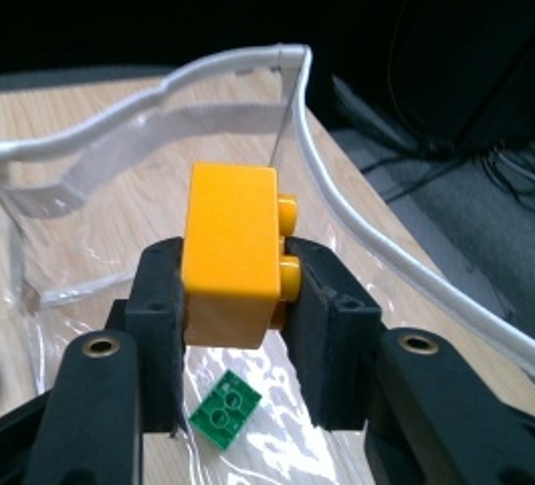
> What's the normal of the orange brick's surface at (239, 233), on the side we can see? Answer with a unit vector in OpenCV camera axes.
x=0.13, y=-0.54, z=-0.83
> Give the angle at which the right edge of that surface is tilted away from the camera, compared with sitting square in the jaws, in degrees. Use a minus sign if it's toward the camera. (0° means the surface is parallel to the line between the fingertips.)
0
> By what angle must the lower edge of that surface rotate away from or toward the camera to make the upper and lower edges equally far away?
Turn it 34° away from the camera.
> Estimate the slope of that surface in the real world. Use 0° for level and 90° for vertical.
9°.
